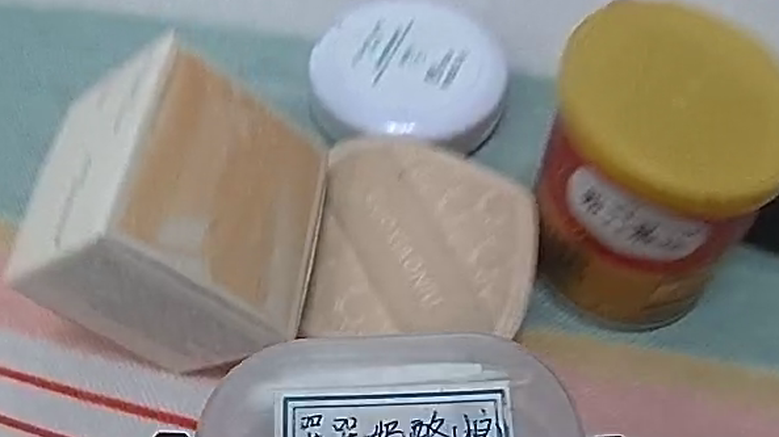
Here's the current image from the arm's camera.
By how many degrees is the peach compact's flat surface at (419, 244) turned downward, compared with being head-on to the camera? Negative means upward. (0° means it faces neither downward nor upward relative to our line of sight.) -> -30
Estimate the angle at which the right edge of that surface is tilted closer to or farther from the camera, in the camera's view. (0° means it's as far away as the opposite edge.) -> 7° farther
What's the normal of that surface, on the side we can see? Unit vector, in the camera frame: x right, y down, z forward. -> [0.08, -0.53, -0.84]
